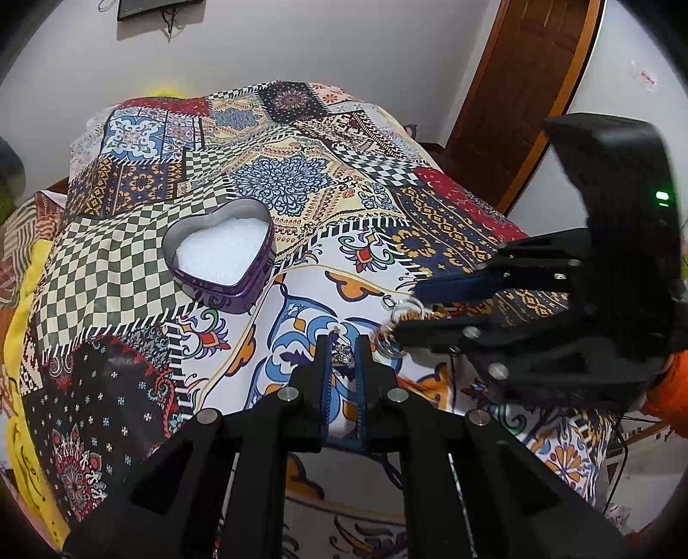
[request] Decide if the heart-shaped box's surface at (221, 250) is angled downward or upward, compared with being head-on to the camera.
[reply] Upward.
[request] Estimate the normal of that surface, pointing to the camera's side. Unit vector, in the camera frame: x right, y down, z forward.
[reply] x=0.04, y=-0.58, z=-0.82
